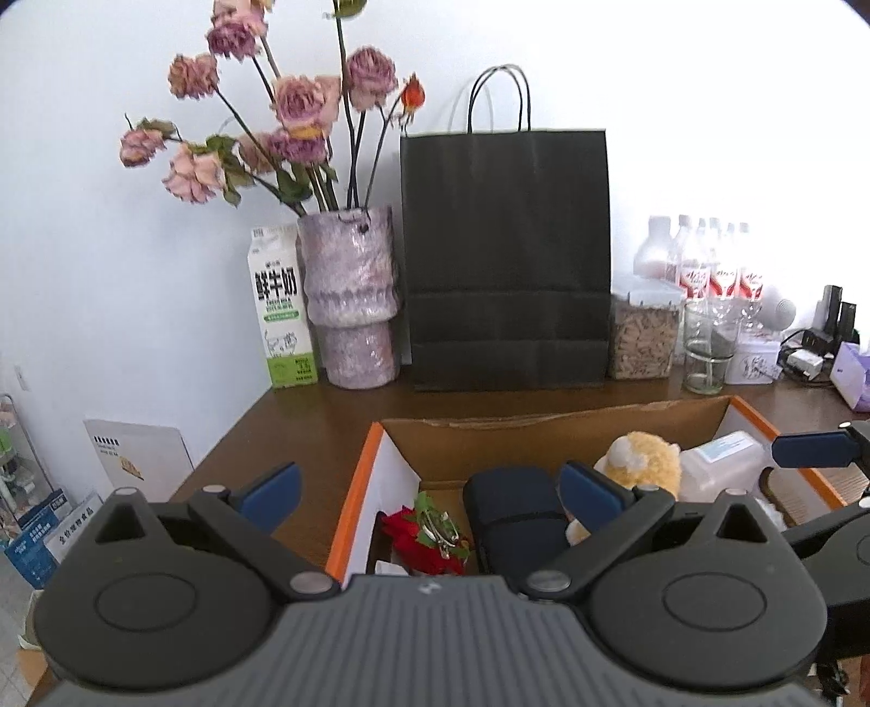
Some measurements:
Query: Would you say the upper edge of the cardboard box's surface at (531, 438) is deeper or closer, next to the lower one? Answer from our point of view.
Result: Closer
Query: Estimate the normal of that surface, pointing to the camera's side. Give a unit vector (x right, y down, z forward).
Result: (-0.05, 0.30, -0.95)
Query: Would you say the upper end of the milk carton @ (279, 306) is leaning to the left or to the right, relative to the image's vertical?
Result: Left
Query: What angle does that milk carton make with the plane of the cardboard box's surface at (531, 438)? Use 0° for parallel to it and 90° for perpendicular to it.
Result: 2°
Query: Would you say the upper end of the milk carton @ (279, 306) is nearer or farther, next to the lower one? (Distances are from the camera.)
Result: Nearer
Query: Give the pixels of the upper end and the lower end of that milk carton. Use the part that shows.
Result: (265, 226) and (297, 386)
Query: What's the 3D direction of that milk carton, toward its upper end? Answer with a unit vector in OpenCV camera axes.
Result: (-0.11, -0.94, -0.32)
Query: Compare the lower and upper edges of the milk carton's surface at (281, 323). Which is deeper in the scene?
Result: Lower
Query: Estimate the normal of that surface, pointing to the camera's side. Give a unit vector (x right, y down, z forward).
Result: (0.14, 0.32, -0.94)
